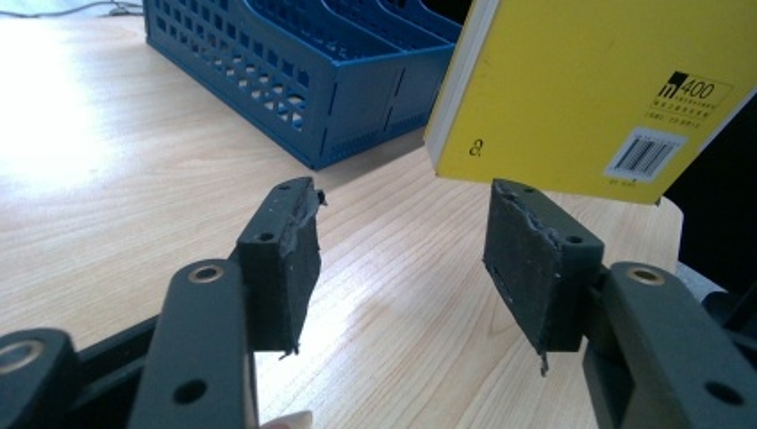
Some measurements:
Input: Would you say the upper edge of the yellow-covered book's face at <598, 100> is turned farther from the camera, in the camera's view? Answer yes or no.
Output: No
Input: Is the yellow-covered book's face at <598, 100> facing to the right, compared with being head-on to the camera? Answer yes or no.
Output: Yes
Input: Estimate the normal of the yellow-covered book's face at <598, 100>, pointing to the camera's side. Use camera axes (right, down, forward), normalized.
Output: (0.09, 0.61, -0.79)
